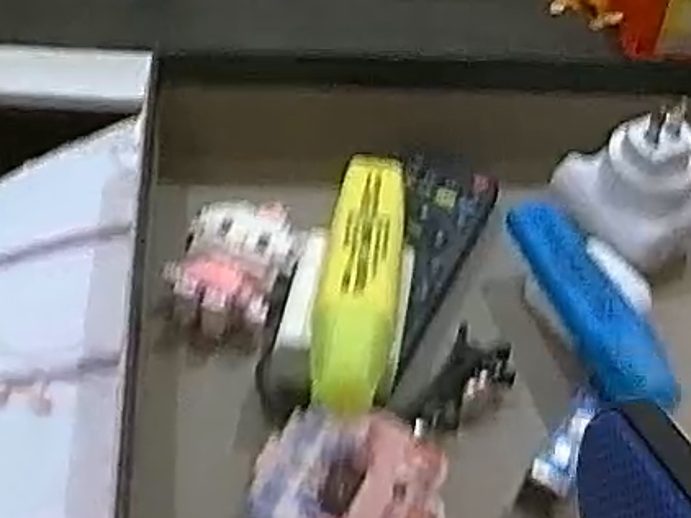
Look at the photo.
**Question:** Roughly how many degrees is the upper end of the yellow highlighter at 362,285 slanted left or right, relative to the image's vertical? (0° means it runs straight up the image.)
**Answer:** 6° right.

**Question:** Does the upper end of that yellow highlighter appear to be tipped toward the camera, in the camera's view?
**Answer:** No.

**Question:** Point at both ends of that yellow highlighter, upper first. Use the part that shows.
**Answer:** 375,156 and 347,414

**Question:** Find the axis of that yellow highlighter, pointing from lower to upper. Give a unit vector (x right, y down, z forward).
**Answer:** (0.08, -0.70, 0.71)

